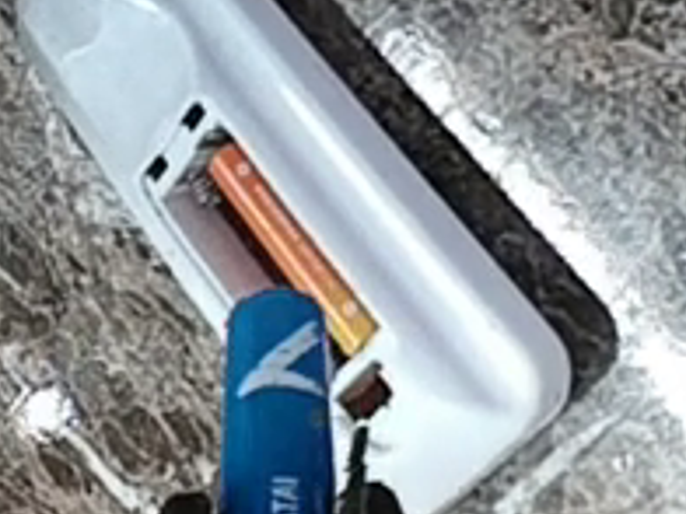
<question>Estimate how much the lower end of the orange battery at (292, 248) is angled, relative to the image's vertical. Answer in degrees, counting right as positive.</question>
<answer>40</answer>
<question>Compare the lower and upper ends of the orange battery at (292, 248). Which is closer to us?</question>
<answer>the lower end</answer>
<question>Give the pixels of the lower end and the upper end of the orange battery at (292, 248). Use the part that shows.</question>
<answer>(371, 342) and (214, 154)</answer>
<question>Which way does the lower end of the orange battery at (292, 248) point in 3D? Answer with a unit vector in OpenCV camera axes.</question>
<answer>(0.61, 0.72, -0.32)</answer>
